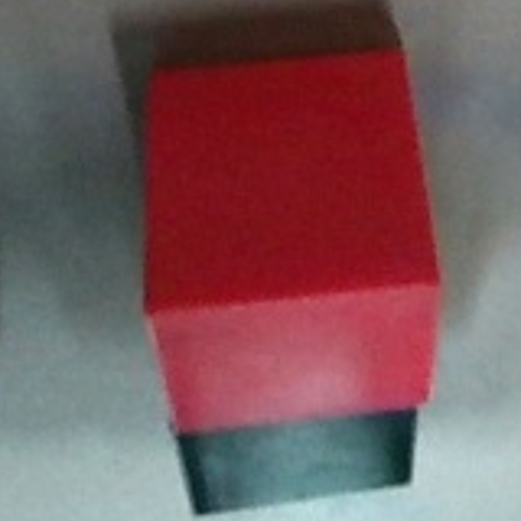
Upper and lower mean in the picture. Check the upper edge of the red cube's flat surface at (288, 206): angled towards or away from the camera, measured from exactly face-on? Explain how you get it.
Normal (right, down, forward): [-0.01, -0.38, -0.92]
Result: away from the camera
